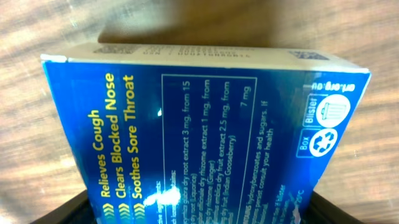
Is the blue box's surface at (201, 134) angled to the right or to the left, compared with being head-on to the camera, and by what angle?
2 deg to the right

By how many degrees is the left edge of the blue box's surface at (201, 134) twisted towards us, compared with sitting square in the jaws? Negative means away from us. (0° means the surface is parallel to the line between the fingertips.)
1

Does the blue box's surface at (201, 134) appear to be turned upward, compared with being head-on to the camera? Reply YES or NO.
NO

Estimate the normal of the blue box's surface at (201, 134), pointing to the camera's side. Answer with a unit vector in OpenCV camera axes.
[0.01, 0.37, -0.93]

